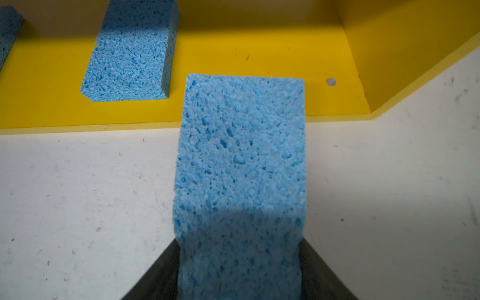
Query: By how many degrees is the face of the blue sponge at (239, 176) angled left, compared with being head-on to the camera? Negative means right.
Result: 1
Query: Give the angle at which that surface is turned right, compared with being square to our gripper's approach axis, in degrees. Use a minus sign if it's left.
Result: -1
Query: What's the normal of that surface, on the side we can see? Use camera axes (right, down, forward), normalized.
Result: [-0.01, -0.25, -0.97]
